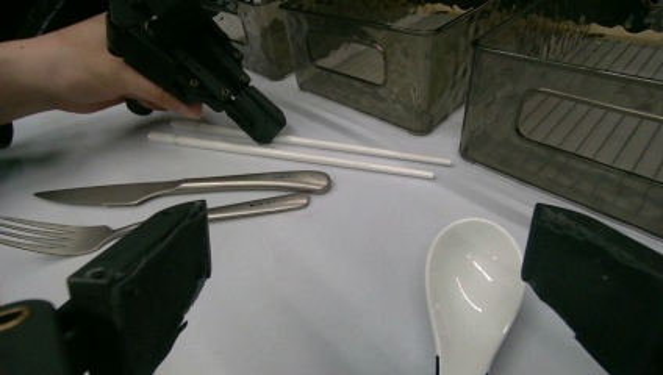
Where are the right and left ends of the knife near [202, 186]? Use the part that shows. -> [330, 175] and [35, 200]
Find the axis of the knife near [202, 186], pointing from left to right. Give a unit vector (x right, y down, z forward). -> [0.99, -0.08, -0.12]
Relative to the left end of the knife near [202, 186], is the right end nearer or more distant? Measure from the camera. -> Nearer.
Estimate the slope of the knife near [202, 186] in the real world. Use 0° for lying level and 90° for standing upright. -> 0°.
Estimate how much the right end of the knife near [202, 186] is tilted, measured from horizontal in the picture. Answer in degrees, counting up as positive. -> 5
